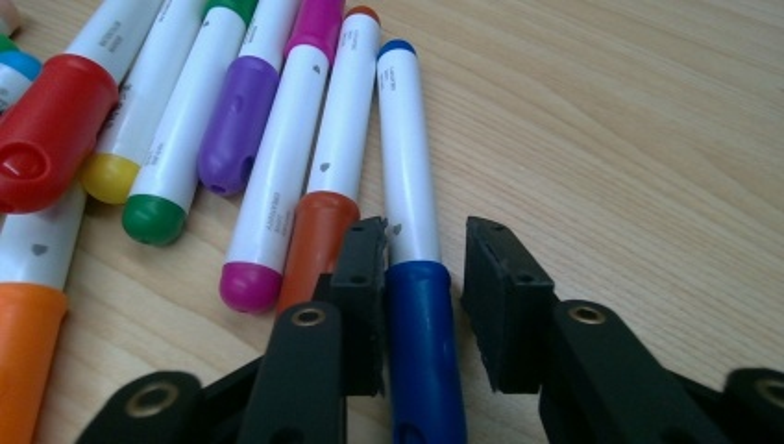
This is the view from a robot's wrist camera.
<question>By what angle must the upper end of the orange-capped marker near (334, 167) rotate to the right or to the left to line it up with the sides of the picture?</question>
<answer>turn it 13 deg to the left</answer>
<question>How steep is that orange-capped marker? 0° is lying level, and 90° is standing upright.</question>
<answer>1 deg</answer>
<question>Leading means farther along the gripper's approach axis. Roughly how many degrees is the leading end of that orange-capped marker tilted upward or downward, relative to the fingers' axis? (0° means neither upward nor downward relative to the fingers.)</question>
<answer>43 deg upward</answer>
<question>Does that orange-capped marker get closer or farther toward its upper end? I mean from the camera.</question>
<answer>farther</answer>
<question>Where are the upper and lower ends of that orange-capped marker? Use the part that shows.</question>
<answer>(370, 8) and (301, 316)</answer>
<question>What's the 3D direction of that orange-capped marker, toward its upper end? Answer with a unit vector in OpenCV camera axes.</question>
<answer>x=0.11, y=-0.86, z=0.50</answer>
